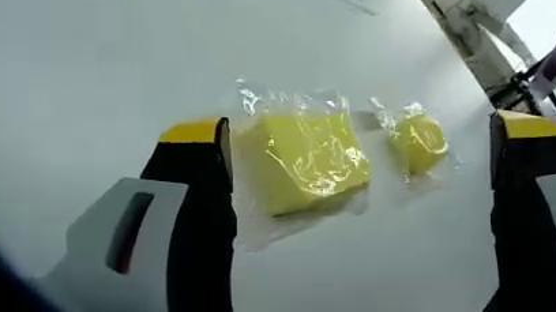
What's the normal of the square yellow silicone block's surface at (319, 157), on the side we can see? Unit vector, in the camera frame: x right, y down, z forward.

(0.51, -0.36, -0.78)

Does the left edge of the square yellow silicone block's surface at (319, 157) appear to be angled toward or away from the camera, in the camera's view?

Toward

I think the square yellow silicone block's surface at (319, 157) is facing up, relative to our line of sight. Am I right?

Yes

